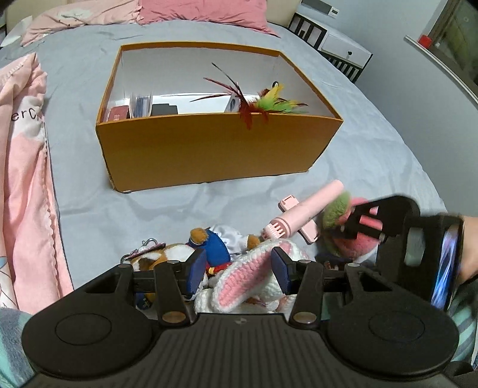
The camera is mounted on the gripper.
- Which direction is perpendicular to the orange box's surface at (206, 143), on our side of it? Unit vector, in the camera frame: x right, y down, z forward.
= [0.29, 0.84, -0.46]
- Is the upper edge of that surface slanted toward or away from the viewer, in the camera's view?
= toward
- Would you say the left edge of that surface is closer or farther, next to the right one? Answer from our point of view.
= closer
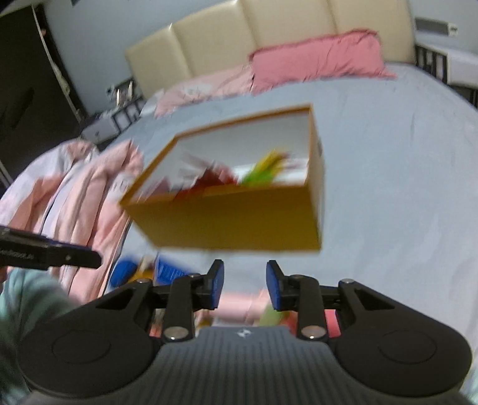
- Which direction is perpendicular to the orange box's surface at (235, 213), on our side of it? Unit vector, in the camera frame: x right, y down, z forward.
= [-0.27, 0.68, -0.68]
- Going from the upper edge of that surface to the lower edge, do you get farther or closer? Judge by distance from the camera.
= farther
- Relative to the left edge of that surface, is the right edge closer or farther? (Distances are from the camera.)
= closer
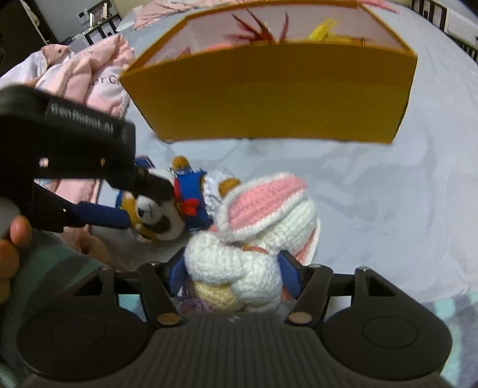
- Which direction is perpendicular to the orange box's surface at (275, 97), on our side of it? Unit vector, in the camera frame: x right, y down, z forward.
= [-0.18, 0.87, -0.46]
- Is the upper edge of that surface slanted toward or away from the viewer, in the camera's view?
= toward
